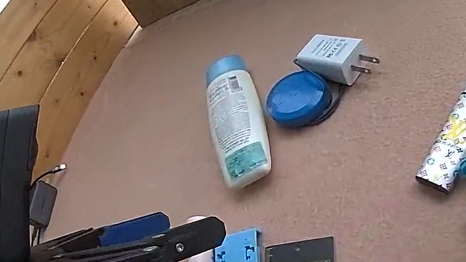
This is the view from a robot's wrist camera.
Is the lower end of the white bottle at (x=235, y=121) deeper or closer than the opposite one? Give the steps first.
Ends: lower (x=249, y=185); upper (x=223, y=57)
Axis, upper to lower (right, down, forward): [0.16, 0.74, -0.66]
Result: Closer

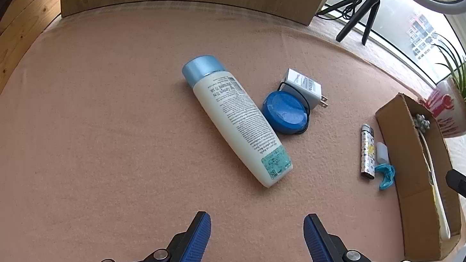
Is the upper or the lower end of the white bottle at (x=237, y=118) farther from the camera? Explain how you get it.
Ends: upper (x=194, y=57); lower (x=280, y=179)
Axis, lower to upper (right, down, forward): [-0.55, -0.80, 0.24]
Result: Upper

